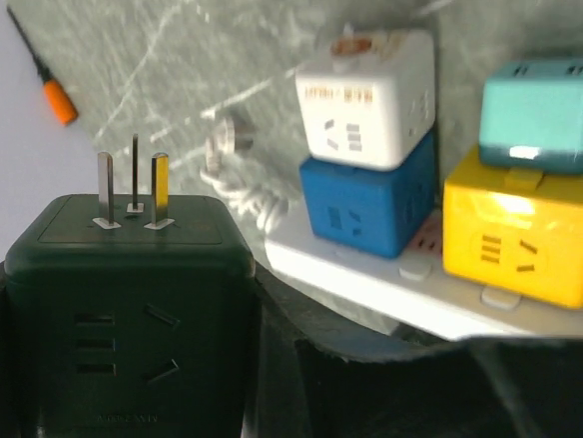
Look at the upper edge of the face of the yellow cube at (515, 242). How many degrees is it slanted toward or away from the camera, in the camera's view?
36 degrees toward the camera
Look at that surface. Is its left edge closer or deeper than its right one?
deeper
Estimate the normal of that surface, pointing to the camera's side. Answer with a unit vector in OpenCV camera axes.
x=-0.56, y=0.53, z=-0.63
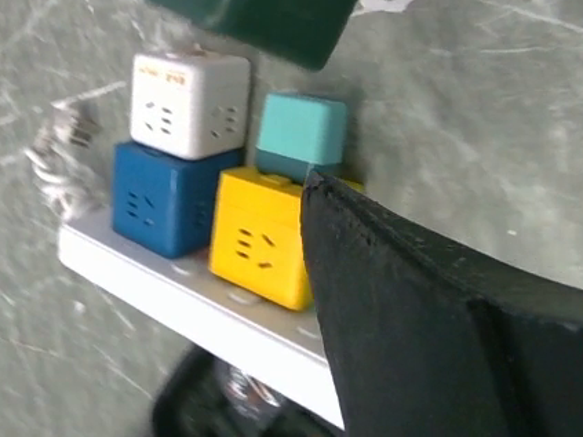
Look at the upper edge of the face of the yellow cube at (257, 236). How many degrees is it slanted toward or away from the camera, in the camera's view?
13 degrees toward the camera
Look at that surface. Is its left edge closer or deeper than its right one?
deeper
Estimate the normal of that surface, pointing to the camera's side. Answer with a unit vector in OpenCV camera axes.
x=-0.51, y=0.16, z=-0.84
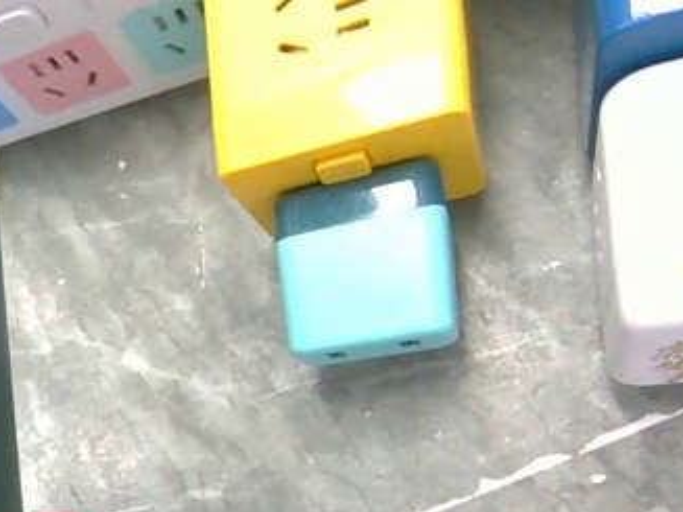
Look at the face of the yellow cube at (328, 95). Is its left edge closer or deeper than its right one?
deeper
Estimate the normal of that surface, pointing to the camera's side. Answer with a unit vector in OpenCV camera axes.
x=-0.19, y=-0.23, z=-0.96
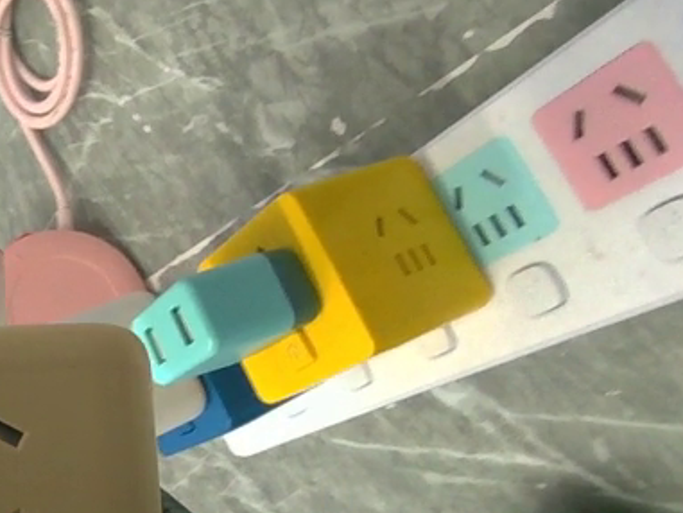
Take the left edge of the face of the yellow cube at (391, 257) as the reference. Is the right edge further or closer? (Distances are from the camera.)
further
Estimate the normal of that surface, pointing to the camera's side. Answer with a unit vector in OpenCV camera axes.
x=0.61, y=-0.42, z=-0.67
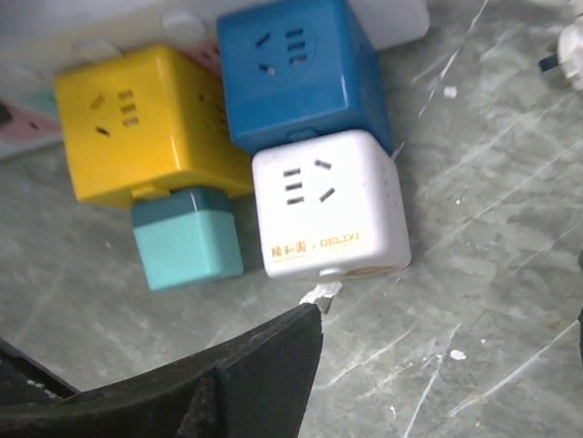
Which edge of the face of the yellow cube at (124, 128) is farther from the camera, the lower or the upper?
the upper edge
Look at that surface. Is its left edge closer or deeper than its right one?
deeper
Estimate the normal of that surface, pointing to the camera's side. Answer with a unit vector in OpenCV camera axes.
x=-0.45, y=-0.12, z=-0.89
